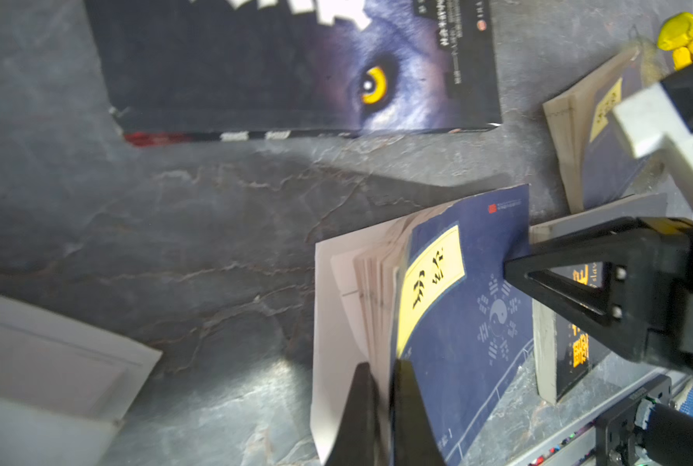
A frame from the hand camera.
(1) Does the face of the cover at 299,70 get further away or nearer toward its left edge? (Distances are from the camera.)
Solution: Nearer.
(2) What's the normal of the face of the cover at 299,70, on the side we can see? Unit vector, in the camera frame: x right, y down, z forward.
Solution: x=0.40, y=0.05, z=-0.92
